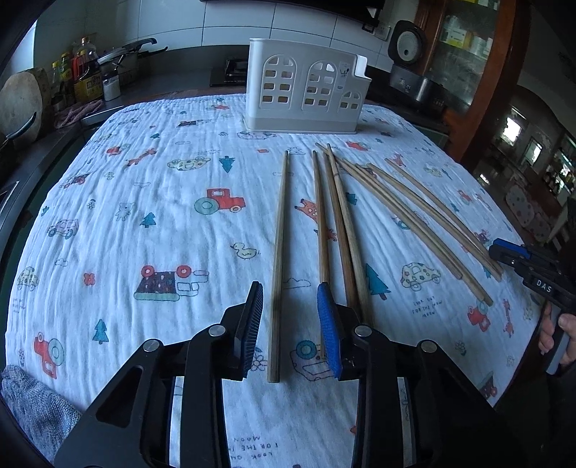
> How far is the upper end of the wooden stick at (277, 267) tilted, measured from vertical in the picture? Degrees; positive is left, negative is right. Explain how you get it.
Ends: upper (285, 150); lower (272, 382)
Result: -3
